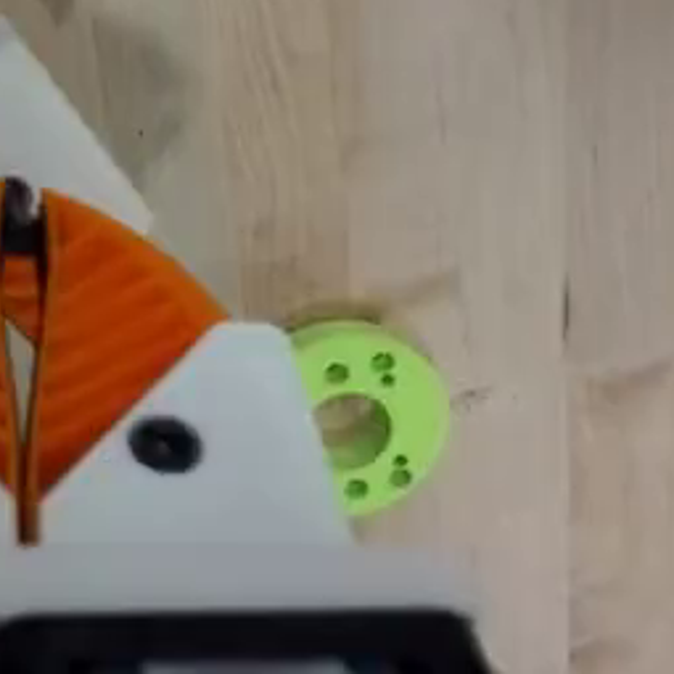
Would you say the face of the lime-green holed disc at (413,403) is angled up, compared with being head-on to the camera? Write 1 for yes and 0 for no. 0
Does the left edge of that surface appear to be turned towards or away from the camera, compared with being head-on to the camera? towards the camera
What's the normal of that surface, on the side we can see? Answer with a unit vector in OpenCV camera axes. [0.35, 0.41, -0.84]
